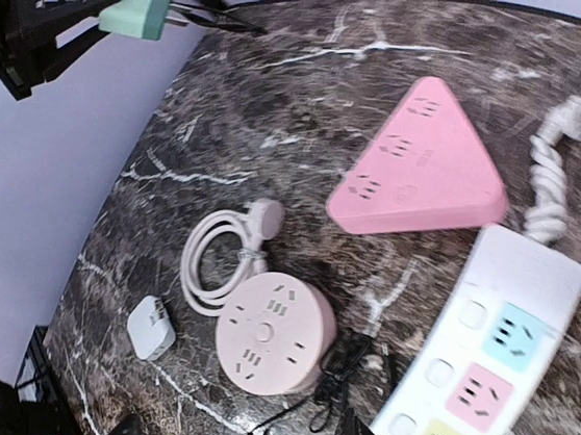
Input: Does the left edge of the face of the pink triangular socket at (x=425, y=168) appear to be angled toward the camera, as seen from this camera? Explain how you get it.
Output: Normal (right, down, forward): [-0.60, -0.44, -0.67]
Result: nope
